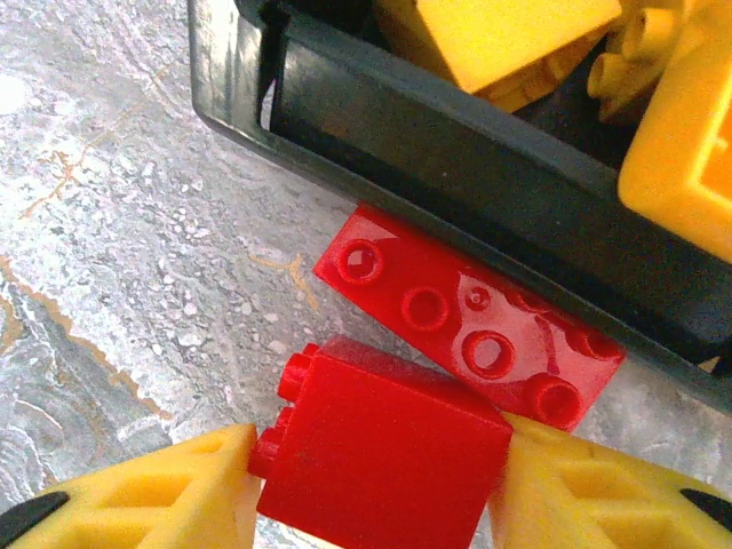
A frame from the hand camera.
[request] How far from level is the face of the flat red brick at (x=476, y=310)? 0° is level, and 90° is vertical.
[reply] 3 deg
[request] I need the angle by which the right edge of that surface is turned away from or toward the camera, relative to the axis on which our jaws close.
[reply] 4 deg toward
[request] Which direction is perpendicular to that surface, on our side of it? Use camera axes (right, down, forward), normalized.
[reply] x=-0.08, y=0.00, z=-1.00
